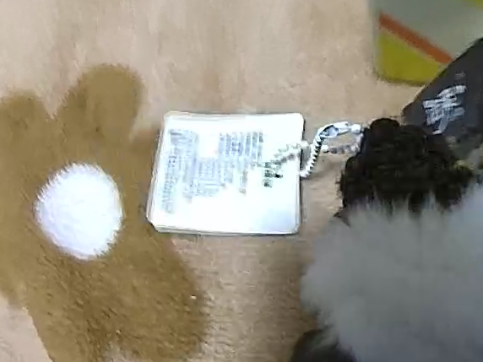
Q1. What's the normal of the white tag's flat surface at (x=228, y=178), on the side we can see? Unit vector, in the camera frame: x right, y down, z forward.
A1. x=-0.23, y=-0.31, z=-0.92

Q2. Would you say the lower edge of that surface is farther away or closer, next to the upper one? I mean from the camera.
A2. Closer.

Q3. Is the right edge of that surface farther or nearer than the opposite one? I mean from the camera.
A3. Nearer.

